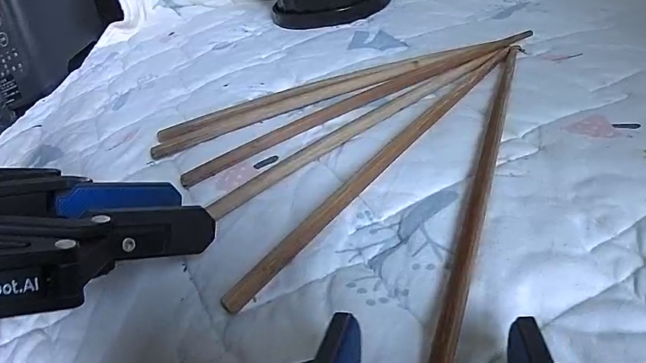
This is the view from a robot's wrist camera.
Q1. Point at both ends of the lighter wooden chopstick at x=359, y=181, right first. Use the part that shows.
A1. x=498, y=57 and x=226, y=309

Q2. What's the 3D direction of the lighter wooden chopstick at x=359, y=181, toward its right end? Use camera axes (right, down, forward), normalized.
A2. (0.67, -0.58, 0.47)

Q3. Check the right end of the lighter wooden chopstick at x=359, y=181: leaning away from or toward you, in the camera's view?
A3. Away.

